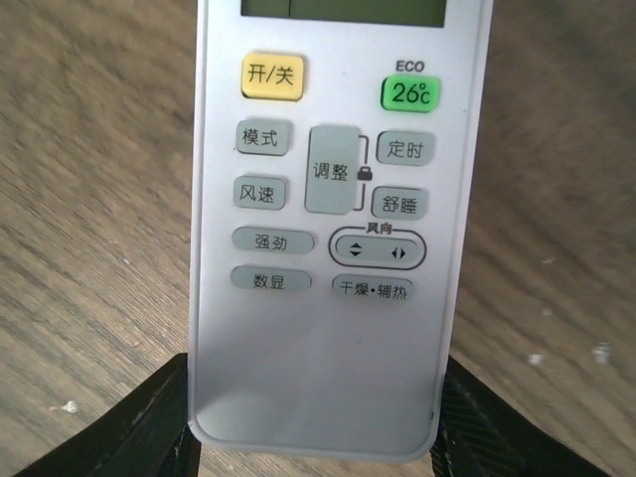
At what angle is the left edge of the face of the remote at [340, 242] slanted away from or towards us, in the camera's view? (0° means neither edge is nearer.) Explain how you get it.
Normal (right, down, forward): x=-0.01, y=0.13, z=-0.99
Result: towards by 3 deg
